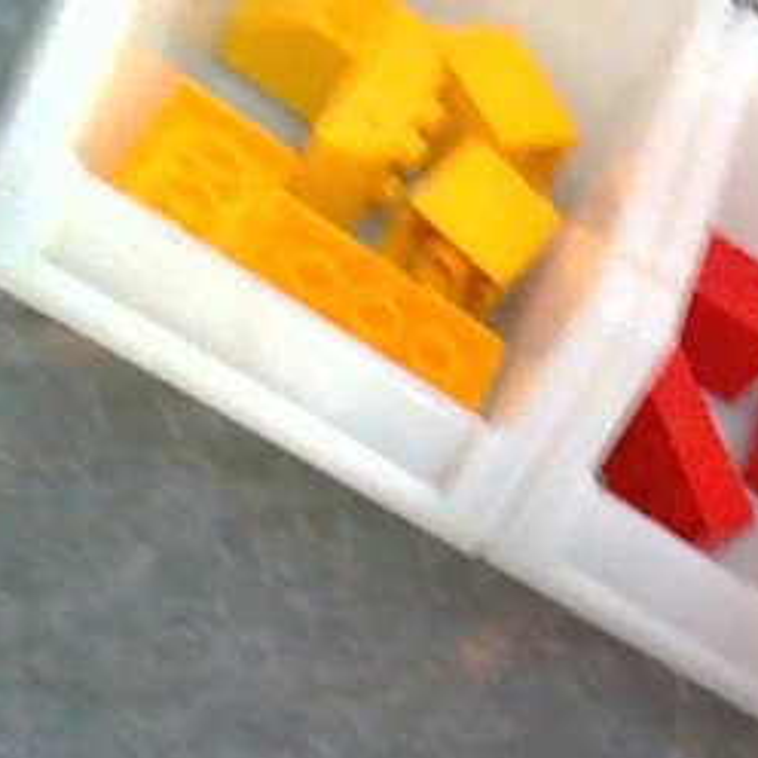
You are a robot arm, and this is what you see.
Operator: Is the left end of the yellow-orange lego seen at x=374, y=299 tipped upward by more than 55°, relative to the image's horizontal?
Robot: no
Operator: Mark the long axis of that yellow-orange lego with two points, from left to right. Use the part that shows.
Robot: x=241, y=209 and x=496, y=381
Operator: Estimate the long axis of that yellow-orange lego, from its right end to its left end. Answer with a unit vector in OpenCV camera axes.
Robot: [-0.85, -0.53, -0.02]
